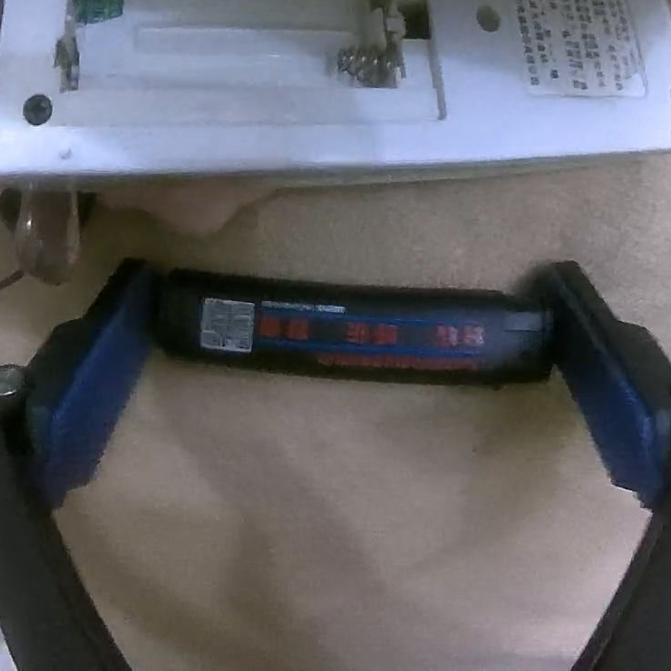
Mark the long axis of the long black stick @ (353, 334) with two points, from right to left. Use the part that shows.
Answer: (560, 339) and (148, 309)
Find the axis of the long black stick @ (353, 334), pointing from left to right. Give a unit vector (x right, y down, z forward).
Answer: [1.00, 0.08, -0.03]
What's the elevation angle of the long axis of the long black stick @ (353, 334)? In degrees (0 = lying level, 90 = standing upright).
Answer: 2°.
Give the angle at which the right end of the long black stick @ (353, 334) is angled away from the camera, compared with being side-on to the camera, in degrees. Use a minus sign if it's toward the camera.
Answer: 0
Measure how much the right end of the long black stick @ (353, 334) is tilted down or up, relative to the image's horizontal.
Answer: Down by 4°.
